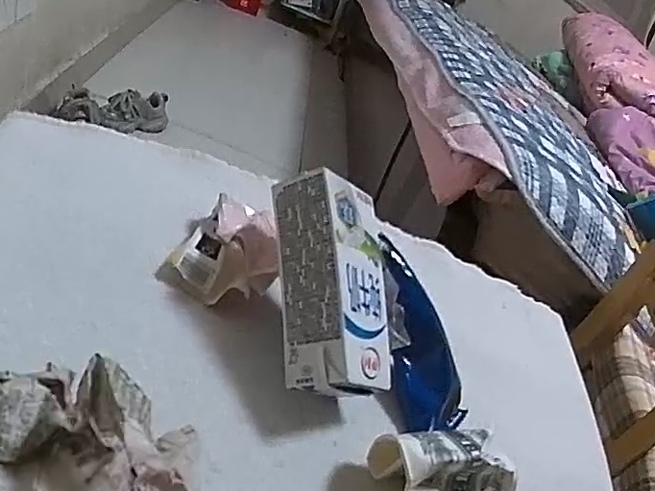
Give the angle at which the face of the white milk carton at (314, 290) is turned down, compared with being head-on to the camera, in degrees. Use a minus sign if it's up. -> -13
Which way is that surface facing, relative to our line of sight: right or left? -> Left.
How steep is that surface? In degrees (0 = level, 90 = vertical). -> 69°.
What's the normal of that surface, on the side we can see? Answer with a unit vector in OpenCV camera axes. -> (-0.53, -0.24, -0.82)
